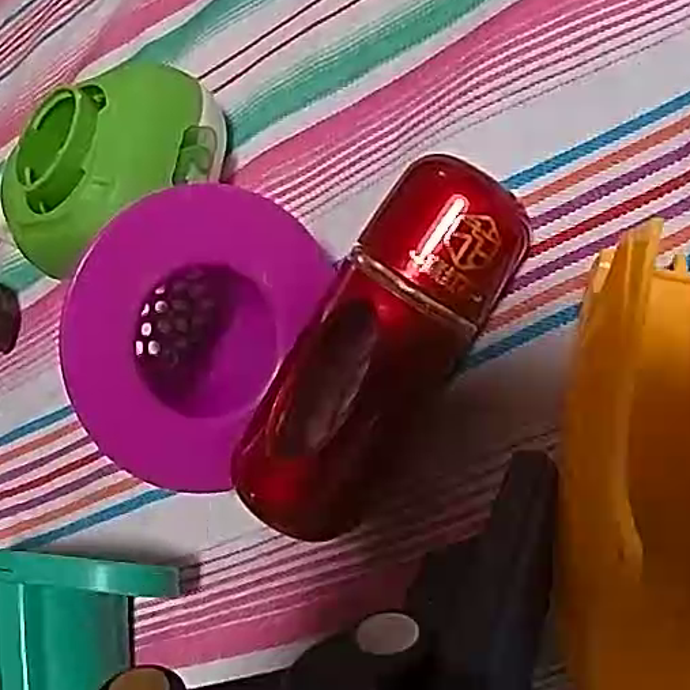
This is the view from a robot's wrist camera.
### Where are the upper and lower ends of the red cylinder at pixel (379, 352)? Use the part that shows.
(489, 177) and (276, 530)

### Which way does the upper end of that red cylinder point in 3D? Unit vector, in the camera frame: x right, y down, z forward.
x=0.52, y=-0.84, z=-0.16

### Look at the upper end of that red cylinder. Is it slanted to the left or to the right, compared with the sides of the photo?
right

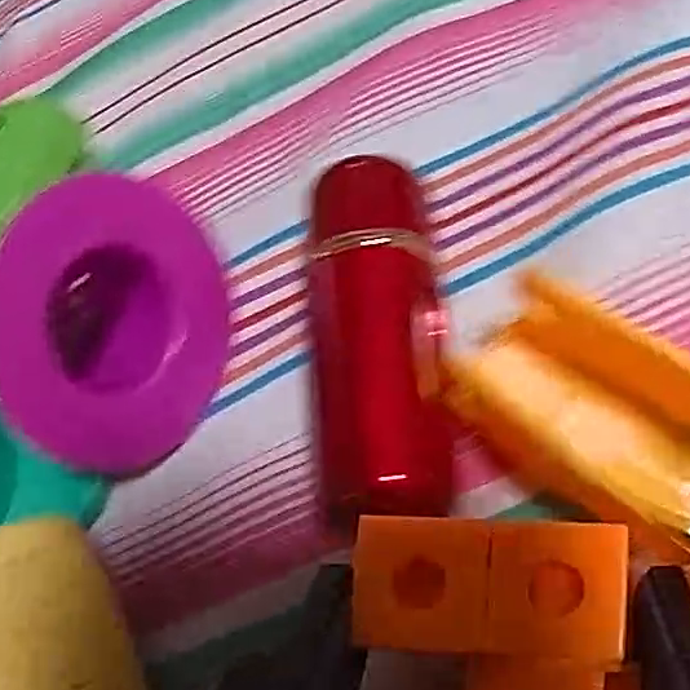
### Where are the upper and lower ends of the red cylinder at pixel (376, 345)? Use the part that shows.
(366, 155) and (391, 536)

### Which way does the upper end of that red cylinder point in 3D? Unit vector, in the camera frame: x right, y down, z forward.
x=-0.05, y=-0.93, z=0.37

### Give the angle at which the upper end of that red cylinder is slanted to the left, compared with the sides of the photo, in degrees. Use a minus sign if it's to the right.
4

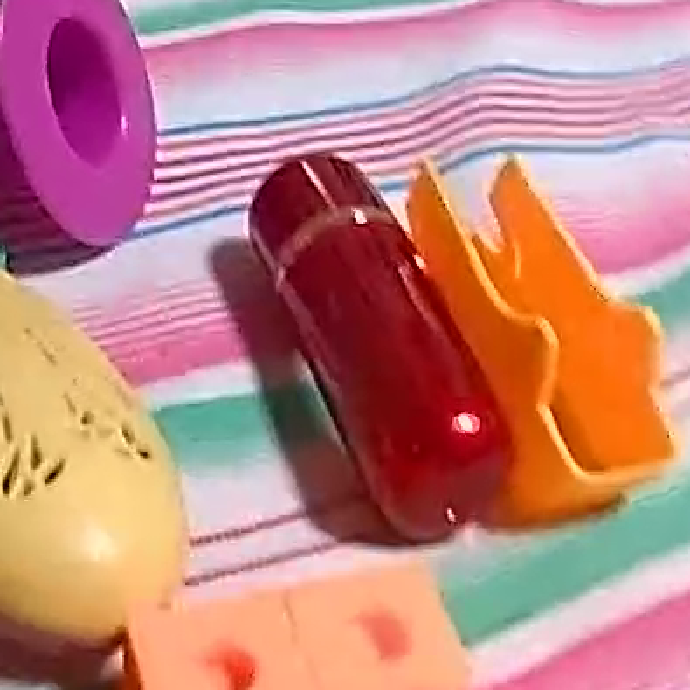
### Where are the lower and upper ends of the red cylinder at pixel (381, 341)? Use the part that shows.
(460, 528) and (289, 160)

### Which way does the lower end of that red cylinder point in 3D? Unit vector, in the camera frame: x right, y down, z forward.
x=0.35, y=0.75, z=-0.56

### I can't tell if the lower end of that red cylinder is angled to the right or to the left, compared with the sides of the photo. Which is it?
right

